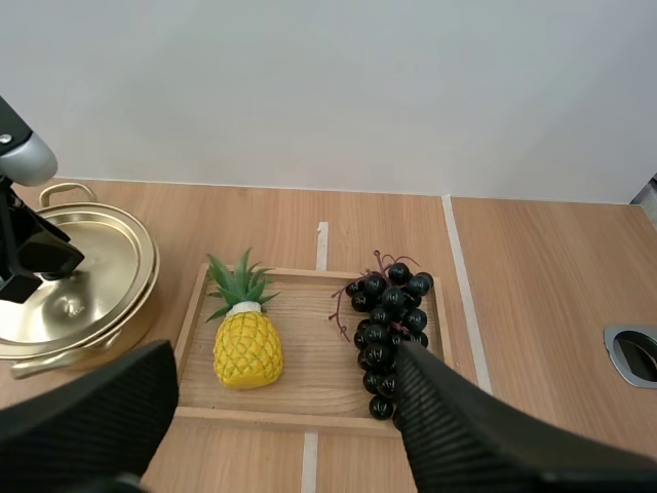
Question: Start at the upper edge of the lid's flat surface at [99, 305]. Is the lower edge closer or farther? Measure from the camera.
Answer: closer

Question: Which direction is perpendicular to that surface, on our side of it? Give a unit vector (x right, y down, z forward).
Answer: [0.05, -0.61, -0.79]

